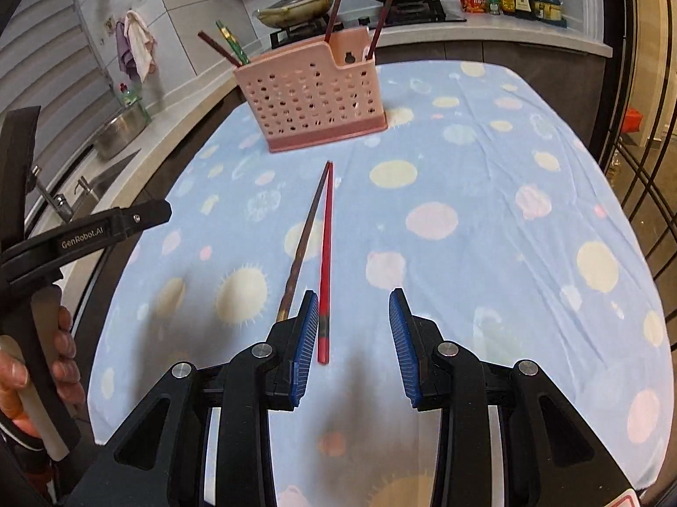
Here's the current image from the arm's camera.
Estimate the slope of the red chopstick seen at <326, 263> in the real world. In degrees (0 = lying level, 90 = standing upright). 1 deg
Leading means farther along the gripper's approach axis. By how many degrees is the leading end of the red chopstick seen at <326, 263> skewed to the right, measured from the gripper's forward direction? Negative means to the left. -2
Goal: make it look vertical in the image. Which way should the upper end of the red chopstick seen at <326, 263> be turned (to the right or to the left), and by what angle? Turn it left by 2 deg
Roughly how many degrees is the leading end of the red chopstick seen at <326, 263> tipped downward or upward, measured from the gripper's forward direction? Up by 35 deg
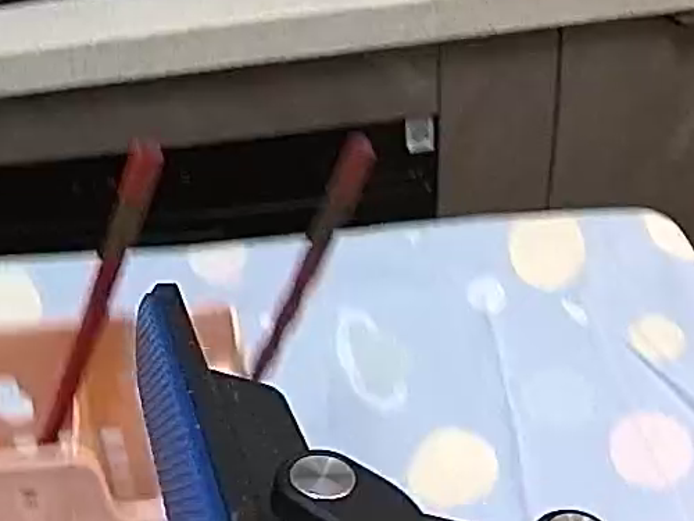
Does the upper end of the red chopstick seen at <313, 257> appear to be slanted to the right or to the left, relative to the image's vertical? Right
